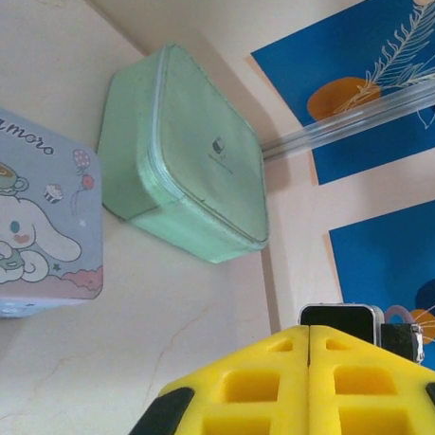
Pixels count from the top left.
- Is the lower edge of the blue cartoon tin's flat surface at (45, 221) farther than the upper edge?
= no
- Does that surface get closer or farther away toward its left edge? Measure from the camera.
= closer
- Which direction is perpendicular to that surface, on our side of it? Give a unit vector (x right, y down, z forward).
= [0.83, -0.27, -0.49]
